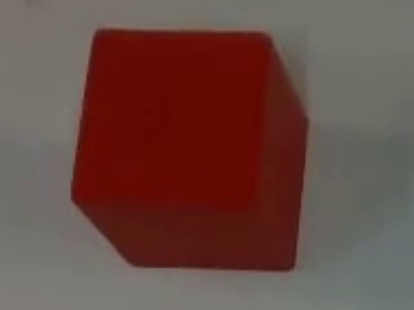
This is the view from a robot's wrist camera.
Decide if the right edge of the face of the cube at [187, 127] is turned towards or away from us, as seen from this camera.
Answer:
Towards us.
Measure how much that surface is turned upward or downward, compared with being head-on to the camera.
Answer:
Upward by 30 degrees.
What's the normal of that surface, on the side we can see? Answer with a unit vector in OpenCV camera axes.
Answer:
[-0.25, -0.46, -0.85]
